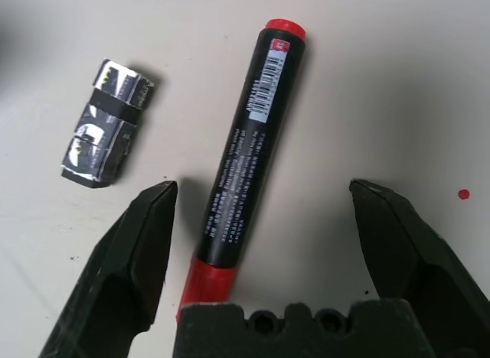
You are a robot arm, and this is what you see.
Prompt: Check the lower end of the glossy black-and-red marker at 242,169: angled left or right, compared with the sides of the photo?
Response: Left.

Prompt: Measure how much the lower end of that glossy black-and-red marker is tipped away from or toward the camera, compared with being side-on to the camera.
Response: 3 degrees away.

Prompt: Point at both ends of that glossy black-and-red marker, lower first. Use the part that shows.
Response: 199,315 and 286,20

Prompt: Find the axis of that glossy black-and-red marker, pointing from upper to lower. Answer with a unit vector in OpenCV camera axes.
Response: (-0.28, 0.96, 0.07)

